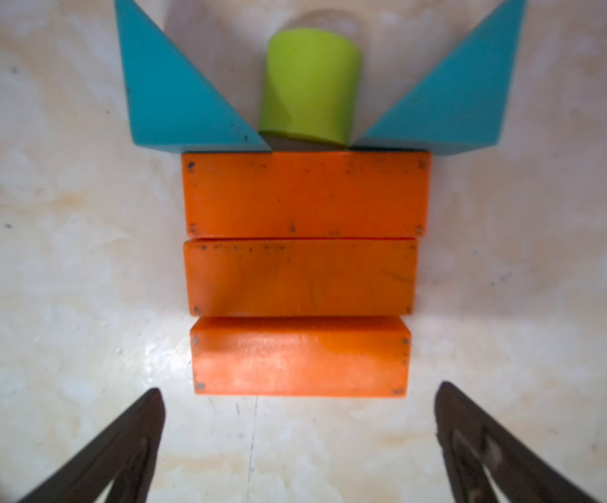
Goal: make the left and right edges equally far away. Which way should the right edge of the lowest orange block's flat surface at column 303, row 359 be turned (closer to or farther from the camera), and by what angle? turn it 1° closer to the camera
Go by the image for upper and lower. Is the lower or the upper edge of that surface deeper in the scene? lower
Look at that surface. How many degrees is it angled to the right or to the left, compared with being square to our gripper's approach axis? 1° left
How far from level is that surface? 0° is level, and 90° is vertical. 1°
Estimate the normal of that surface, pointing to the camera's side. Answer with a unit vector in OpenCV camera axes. x=0.02, y=0.18, z=-0.98
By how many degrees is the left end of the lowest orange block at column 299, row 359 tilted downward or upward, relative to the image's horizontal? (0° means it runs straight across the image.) 1° up
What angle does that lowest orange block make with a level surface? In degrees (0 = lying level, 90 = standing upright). 1°
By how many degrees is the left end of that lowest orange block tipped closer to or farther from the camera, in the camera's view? 1° closer
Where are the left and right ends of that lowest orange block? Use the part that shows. column 186, row 356 and column 414, row 362
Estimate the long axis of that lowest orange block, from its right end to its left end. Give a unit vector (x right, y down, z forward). x=-1.00, y=-0.02, z=-0.02
